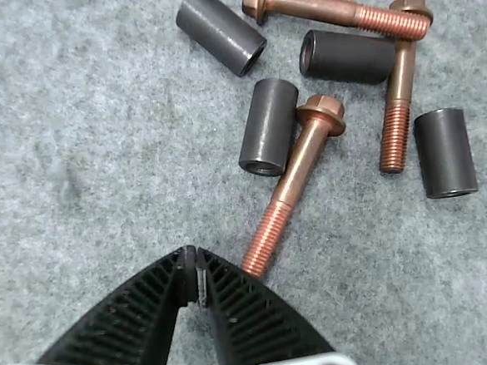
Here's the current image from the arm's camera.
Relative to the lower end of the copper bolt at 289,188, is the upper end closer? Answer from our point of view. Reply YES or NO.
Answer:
NO
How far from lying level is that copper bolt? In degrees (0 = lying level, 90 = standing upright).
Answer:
9°
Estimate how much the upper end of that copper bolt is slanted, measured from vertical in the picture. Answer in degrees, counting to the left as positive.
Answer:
-25
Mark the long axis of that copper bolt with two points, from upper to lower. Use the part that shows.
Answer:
331,97 and 250,274
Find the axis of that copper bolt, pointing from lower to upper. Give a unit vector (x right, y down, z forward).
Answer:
[0.41, -0.90, 0.11]
